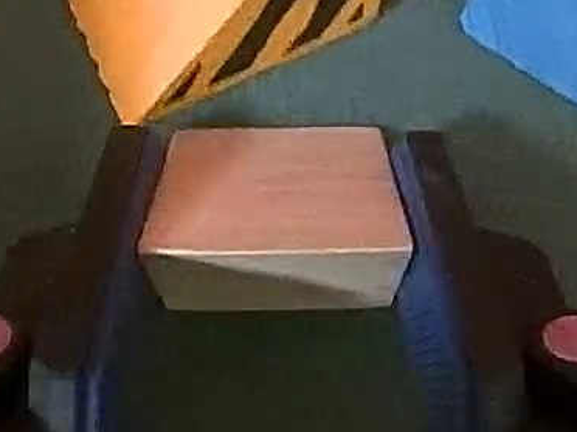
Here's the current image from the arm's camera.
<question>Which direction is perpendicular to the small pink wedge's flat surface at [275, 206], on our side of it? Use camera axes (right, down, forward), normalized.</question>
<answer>x=0.01, y=-0.75, z=-0.66</answer>
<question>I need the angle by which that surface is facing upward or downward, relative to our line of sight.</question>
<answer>49° upward</answer>
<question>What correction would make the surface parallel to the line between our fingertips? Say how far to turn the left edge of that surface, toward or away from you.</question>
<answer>0°</answer>
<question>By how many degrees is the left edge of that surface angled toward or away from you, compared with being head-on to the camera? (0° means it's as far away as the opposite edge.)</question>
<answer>0°</answer>
